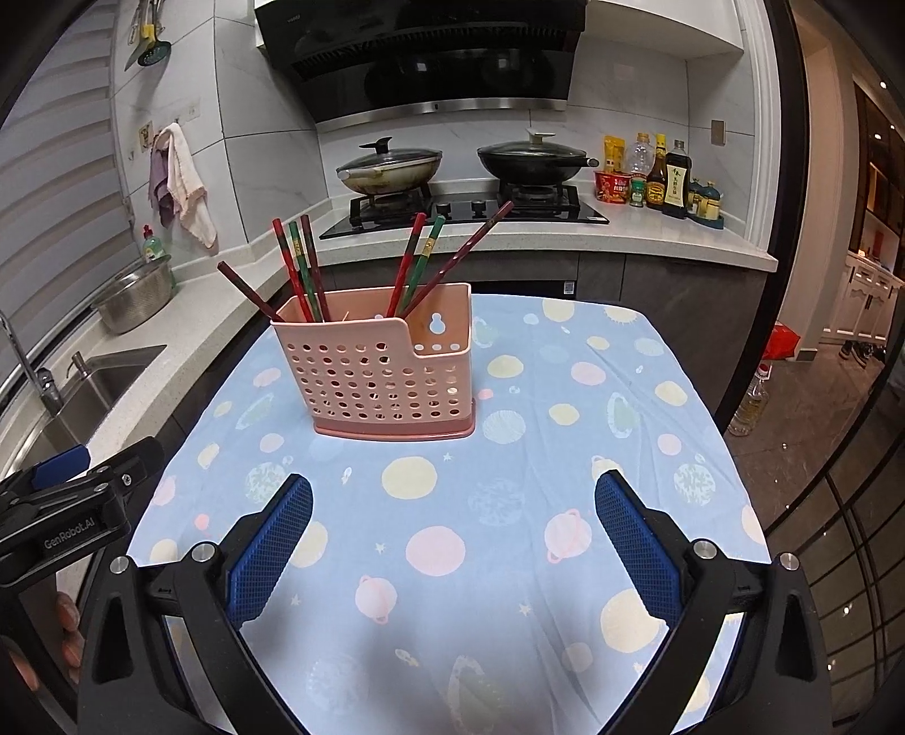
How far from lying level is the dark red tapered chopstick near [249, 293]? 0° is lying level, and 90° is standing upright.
65 degrees
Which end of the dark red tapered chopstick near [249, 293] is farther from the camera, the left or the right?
right
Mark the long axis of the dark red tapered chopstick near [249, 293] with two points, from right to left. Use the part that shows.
[281, 323] and [218, 262]
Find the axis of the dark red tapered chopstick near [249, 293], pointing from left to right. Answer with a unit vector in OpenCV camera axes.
x=0.40, y=0.55, z=0.73
